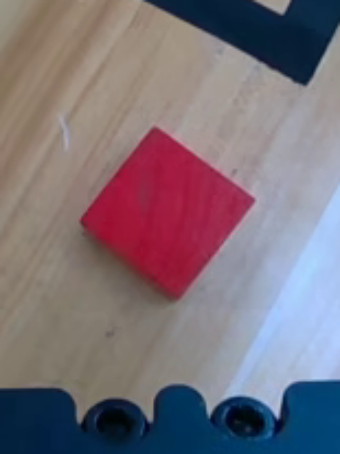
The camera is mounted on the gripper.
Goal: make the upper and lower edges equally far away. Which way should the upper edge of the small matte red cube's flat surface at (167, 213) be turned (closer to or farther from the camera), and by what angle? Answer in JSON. {"turn": "closer", "degrees": 7}
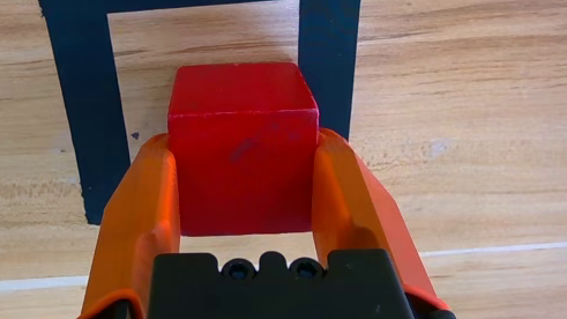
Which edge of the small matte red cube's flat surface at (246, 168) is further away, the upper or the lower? the lower edge
